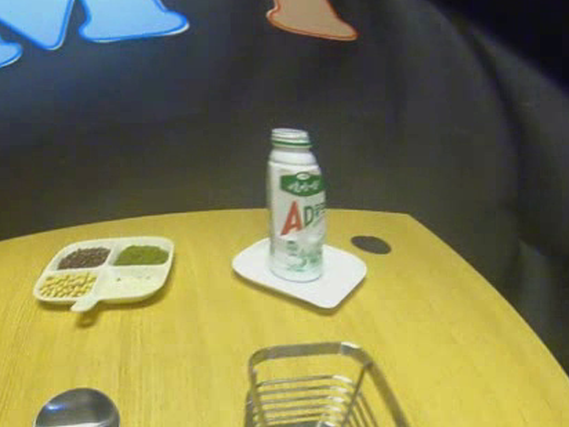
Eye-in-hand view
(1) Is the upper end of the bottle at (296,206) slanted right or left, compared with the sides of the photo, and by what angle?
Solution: 1 degree left
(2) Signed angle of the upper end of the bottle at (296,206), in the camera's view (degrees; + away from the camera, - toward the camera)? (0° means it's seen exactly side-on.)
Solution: -10
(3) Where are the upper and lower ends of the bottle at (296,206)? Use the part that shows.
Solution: (291,129) and (293,285)
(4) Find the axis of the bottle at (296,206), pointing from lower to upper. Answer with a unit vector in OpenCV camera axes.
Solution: (0.05, -0.98, -0.19)
